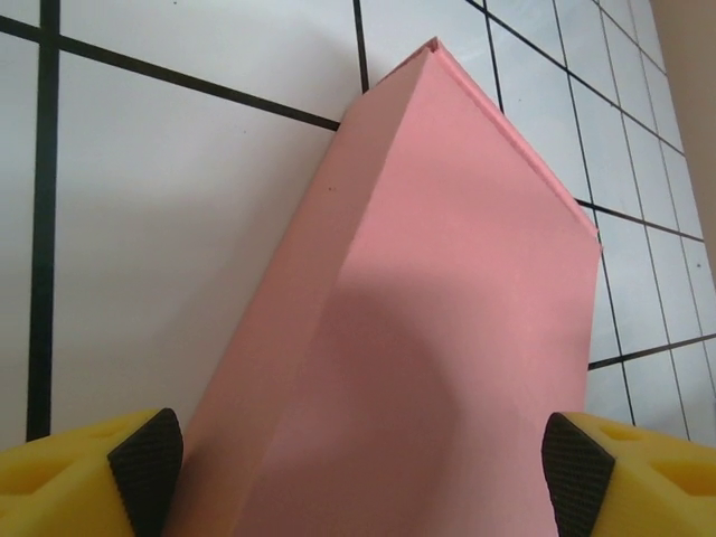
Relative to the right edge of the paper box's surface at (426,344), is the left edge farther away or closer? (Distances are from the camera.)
Closer.

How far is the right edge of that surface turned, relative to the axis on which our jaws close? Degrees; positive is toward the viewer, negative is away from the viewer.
-38

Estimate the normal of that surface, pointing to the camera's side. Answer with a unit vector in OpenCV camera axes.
(0.62, -0.17, -0.77)

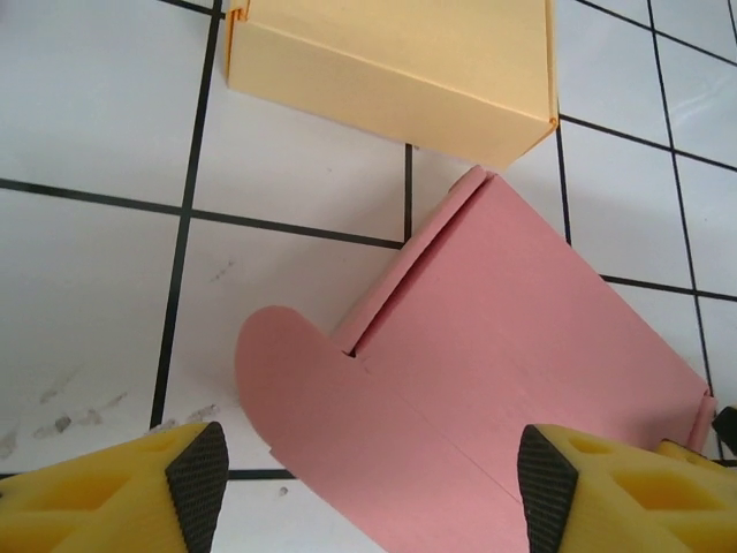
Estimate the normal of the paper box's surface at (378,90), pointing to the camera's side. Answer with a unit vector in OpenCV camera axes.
(-0.06, 0.93, -0.36)

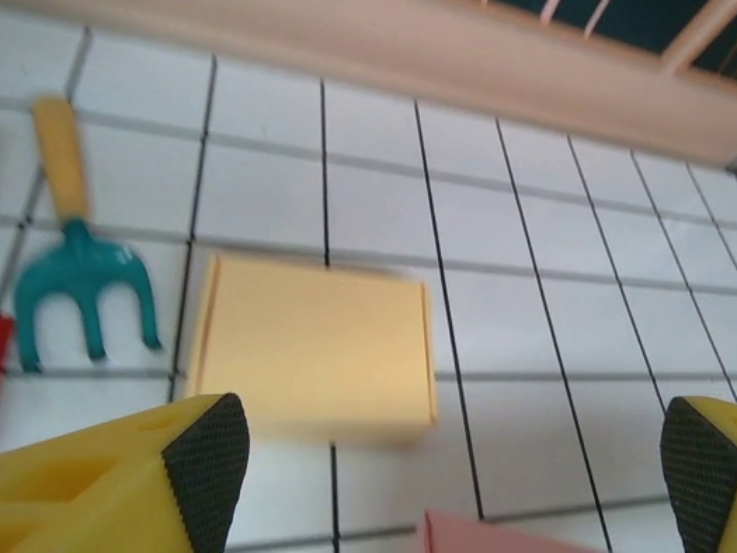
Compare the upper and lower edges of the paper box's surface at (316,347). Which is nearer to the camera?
Lower.

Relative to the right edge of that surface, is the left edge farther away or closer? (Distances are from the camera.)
Closer.

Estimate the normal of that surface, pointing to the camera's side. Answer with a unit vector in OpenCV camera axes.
(0.29, -0.47, -0.83)

